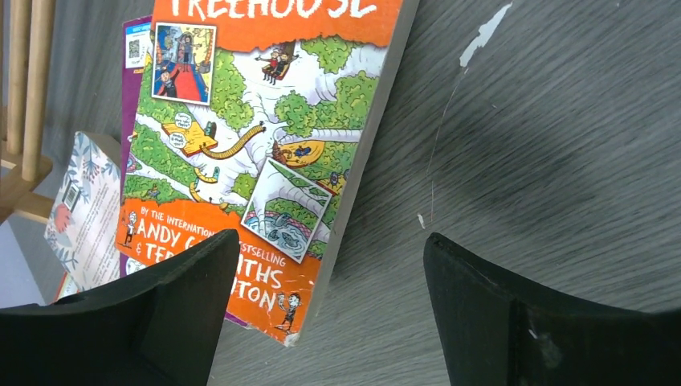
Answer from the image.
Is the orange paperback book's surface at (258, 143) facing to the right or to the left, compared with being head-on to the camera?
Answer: Left.
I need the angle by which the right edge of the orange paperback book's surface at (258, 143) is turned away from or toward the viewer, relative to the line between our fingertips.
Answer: Toward by 21 degrees.
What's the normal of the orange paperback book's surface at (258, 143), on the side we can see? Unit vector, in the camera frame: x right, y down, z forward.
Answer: (-0.35, 0.11, -0.93)
